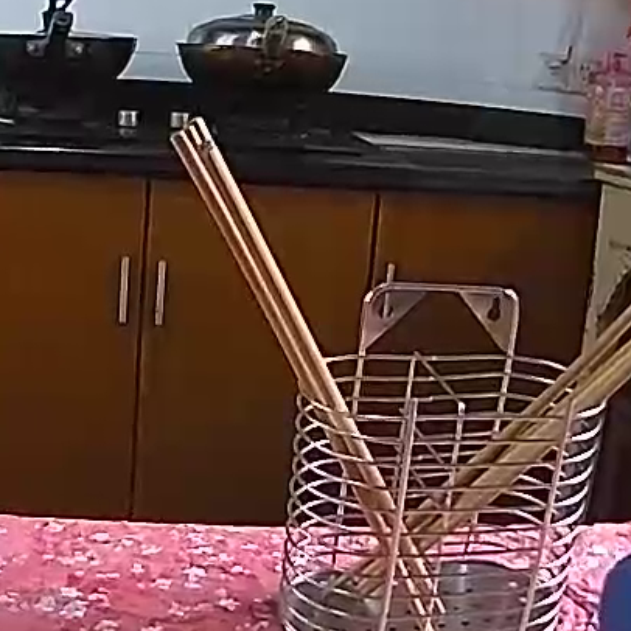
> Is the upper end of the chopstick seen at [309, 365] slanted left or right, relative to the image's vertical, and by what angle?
left by 27°
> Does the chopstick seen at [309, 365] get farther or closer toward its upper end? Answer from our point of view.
closer
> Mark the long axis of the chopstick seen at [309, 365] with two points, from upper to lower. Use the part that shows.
[185, 123] and [430, 607]
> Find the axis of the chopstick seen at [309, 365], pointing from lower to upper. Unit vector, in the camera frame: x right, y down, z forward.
[-0.45, -0.88, -0.14]
